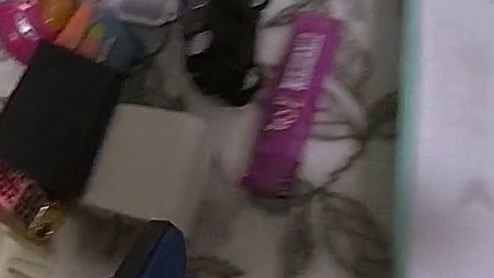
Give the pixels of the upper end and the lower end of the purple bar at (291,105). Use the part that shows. (323,12) and (260,198)
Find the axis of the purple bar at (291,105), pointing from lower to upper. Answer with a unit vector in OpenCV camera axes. [0.32, -0.89, 0.32]
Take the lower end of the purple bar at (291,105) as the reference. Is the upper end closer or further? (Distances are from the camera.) Further.
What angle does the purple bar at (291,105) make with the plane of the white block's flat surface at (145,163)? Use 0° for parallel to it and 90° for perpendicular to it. 2°.
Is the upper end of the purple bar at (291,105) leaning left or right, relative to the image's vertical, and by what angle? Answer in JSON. {"direction": "right", "degrees": 19}
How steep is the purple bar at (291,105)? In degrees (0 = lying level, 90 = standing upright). 0°.
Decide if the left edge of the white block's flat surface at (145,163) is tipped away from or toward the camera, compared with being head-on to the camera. Away.
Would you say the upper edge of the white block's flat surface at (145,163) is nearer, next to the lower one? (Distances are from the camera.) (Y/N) N
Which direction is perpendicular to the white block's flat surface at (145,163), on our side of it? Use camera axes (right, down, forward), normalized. [-0.24, -0.38, -0.90]
